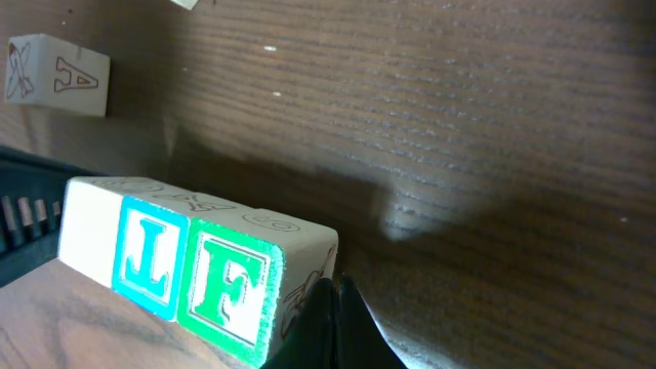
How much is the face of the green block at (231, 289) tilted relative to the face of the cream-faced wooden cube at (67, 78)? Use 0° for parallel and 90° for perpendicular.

89 deg.

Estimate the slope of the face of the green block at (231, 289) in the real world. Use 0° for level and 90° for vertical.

3 deg.

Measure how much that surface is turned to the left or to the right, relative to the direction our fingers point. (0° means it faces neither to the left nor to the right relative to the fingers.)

Left by 26 deg.

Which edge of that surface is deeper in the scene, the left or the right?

Left.

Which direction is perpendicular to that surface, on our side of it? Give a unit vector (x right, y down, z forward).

[-0.39, -0.05, -0.92]

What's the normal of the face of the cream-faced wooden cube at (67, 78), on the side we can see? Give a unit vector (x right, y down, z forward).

[0.91, 0.12, -0.40]

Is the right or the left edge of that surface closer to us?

Left.

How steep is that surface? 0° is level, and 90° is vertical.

88 deg.

